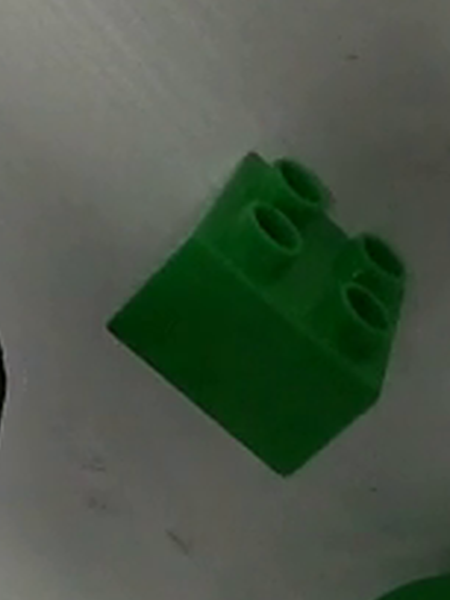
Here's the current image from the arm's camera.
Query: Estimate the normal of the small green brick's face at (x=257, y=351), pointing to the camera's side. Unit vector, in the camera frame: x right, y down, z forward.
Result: [-0.22, 0.44, -0.87]
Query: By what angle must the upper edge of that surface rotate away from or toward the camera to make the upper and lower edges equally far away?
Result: turn it 29 deg away from the camera
